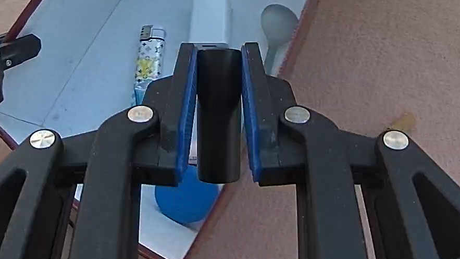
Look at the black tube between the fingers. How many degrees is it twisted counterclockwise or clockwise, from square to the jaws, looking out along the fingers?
1° clockwise.
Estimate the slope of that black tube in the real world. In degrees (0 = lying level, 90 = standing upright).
17°.
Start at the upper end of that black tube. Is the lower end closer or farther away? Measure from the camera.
Farther away.
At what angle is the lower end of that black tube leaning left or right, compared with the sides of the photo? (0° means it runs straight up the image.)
1° left.
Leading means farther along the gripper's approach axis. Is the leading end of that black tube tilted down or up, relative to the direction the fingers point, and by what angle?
57° up.
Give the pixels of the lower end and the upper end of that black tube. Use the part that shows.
219,184 and 222,48
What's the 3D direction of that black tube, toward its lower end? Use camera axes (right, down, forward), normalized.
[-0.02, 0.98, 0.18]
